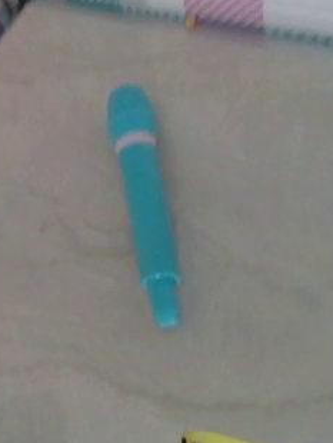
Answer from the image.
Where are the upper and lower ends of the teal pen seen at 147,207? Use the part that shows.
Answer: 123,85 and 170,326
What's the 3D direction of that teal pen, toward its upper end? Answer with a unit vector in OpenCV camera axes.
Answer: (-0.18, -0.87, 0.45)
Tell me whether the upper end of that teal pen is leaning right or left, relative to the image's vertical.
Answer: left
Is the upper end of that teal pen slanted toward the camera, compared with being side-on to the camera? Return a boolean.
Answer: false
